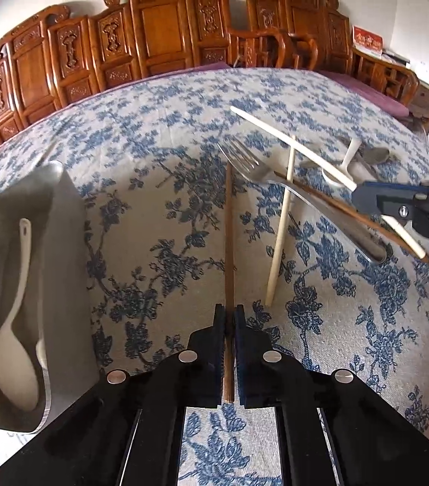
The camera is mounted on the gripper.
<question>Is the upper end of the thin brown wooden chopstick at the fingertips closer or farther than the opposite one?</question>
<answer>farther</answer>
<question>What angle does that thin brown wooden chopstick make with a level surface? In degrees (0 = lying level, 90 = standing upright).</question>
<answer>5 degrees</answer>
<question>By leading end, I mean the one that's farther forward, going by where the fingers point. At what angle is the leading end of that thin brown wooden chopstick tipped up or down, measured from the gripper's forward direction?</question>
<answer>up by 38 degrees</answer>
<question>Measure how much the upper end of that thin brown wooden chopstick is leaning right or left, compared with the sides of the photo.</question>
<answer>0 degrees</answer>
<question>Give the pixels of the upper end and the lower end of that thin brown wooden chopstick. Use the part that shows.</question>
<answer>x=228, y=163 and x=230, y=402</answer>
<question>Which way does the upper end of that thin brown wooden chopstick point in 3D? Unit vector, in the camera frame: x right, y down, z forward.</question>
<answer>[0.03, -0.77, 0.63]</answer>
